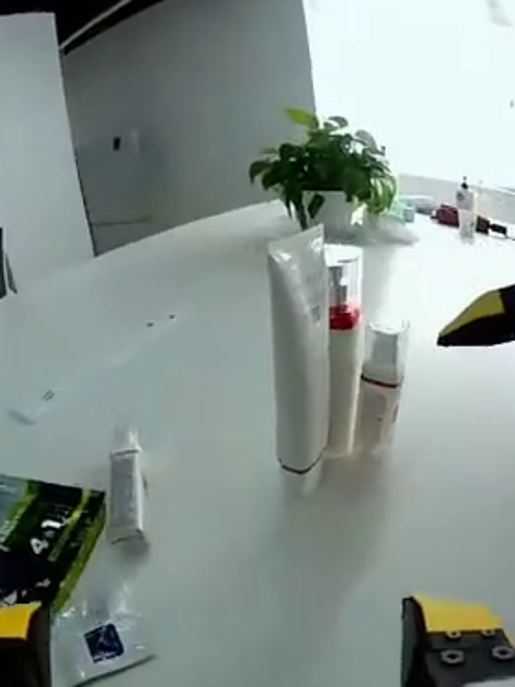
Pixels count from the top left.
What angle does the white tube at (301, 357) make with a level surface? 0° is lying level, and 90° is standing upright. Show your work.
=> Ends: upper (296, 226); lower (299, 487)
Axis, lower to upper (right, down, forward): [-0.06, -0.91, -0.42]
Up: [-0.07, -0.88, -0.47]
Result: 87 degrees
